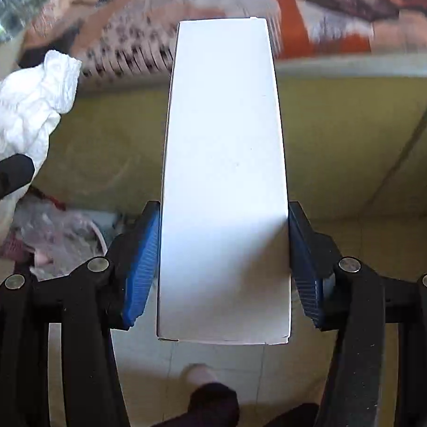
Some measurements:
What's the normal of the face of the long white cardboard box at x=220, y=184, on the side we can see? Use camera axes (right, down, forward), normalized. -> (-0.07, -0.18, -0.98)
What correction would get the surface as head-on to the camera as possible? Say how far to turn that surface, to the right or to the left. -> Turn it 3 deg to the right
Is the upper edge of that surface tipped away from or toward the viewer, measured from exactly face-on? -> Away from the viewer
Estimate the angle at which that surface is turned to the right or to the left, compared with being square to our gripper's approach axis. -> 4 deg to the left
